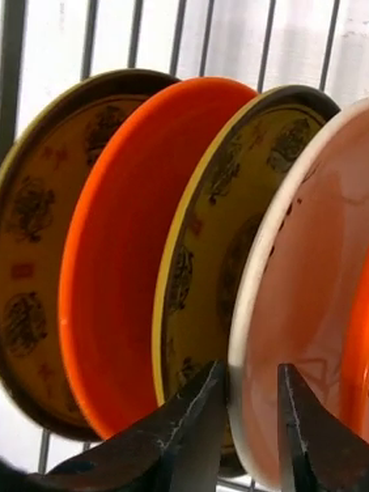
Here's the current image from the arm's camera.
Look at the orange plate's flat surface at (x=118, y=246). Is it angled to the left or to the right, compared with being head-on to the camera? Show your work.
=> Normal (right, down, forward): x=0.76, y=0.14, z=-0.63
Result: right
